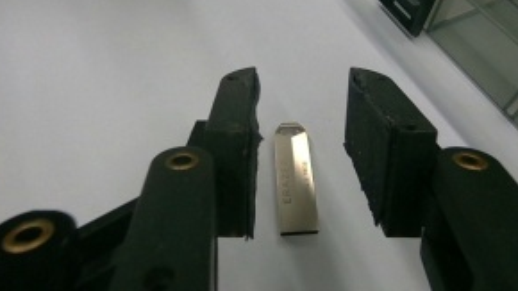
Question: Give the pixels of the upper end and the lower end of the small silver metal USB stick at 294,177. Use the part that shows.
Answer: 289,123 and 299,234

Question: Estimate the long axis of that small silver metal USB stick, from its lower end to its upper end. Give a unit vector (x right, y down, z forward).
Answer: x=-0.03, y=-0.89, z=0.46

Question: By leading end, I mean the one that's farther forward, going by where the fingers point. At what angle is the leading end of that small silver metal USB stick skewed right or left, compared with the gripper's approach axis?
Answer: 3 degrees left

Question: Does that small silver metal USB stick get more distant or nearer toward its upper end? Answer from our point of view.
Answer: more distant

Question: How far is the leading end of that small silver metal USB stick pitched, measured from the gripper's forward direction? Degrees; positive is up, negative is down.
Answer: 34

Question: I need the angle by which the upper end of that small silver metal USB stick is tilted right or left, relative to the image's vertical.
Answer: 5 degrees left

